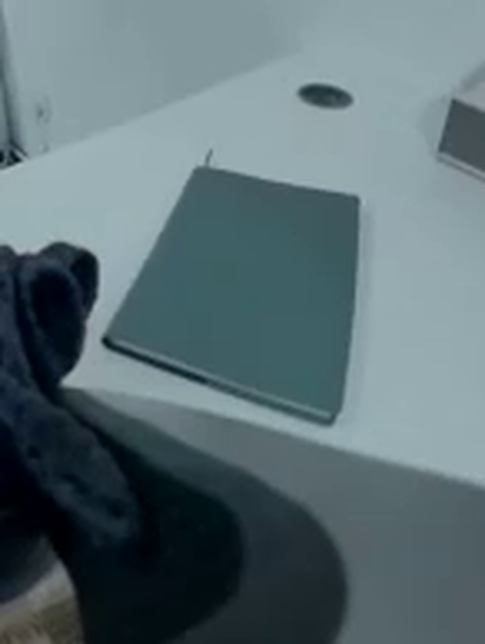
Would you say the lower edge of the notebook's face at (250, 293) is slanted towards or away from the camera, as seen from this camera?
Towards the camera.
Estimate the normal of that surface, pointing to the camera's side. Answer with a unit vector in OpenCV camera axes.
(0.19, -0.65, -0.74)
